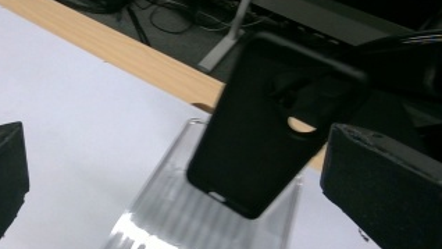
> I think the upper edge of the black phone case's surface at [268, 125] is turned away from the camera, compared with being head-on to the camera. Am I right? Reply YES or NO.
NO
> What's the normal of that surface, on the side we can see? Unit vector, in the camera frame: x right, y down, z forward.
(-0.26, 0.57, -0.78)
